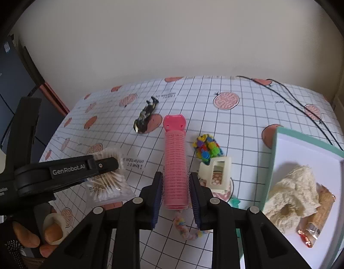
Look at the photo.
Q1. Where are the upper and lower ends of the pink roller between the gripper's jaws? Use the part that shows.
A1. <175, 114> and <175, 209>

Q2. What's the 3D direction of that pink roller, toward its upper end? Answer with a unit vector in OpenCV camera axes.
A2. (0.01, -0.78, 0.63)

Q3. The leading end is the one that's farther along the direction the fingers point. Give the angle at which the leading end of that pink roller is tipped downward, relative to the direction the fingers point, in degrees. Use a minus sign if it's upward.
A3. -39

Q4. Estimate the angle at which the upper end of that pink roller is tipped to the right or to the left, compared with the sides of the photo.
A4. 0°

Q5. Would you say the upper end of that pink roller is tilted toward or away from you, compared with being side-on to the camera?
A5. away

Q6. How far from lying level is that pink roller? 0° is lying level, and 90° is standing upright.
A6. 1°

